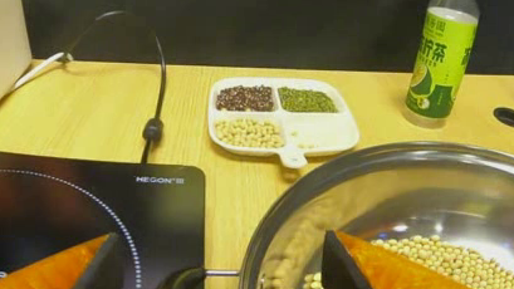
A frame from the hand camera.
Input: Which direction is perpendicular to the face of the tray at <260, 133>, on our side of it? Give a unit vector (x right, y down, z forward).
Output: (0.06, -0.80, -0.60)
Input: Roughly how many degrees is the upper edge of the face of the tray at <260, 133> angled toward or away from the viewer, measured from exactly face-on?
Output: away by 55°
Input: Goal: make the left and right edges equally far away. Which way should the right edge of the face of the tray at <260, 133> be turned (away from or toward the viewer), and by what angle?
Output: turn it toward the viewer by 6°
